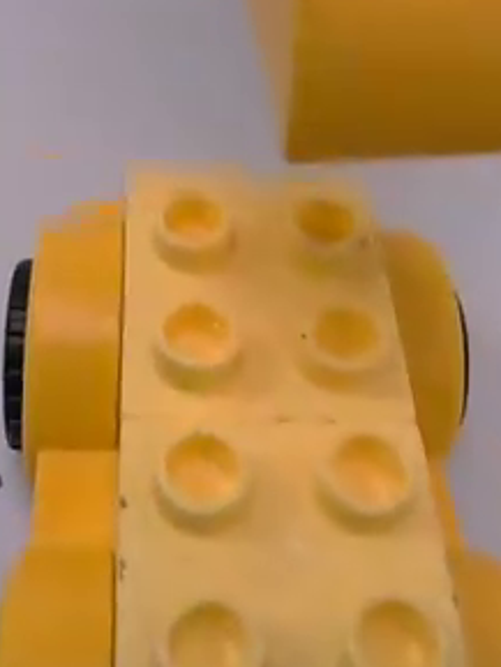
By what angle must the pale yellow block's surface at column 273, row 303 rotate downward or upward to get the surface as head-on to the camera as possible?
turn it 34 degrees down
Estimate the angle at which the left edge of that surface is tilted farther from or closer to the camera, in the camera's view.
6 degrees closer
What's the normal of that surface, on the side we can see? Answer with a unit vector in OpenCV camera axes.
[0.06, -0.52, -0.85]
